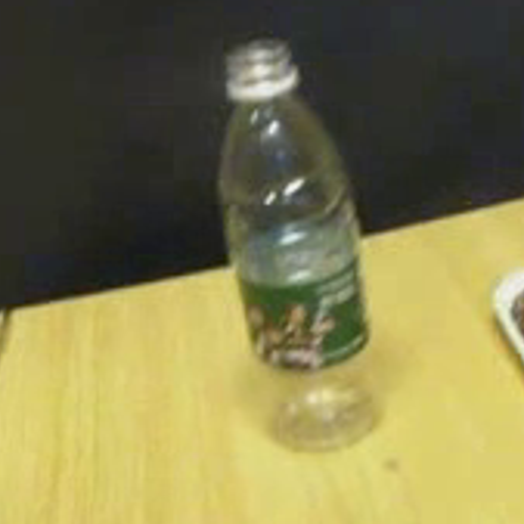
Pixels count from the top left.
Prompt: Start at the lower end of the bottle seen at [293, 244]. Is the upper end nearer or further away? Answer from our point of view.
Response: Nearer

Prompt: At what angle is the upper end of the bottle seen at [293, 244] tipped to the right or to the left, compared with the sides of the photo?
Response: 9° left

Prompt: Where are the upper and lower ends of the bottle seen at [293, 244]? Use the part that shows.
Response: [256, 41] and [323, 448]

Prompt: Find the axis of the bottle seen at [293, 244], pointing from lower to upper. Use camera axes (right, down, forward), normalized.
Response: x=-0.15, y=-0.94, z=-0.30

